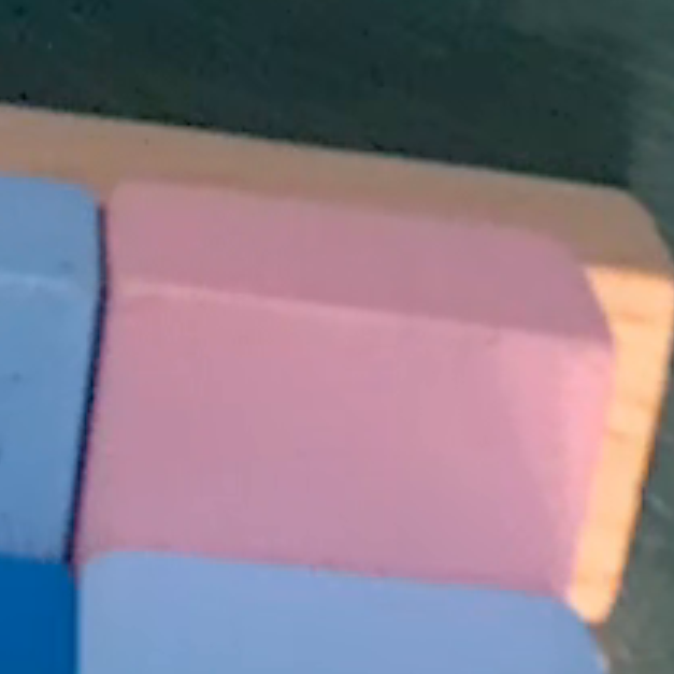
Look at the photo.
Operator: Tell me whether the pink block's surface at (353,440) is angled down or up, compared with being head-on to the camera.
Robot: Down
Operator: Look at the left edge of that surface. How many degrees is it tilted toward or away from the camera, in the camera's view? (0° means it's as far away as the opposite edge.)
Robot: 6 deg toward the camera
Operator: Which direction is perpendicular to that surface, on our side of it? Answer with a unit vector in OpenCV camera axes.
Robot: (0.08, 0.31, -0.95)
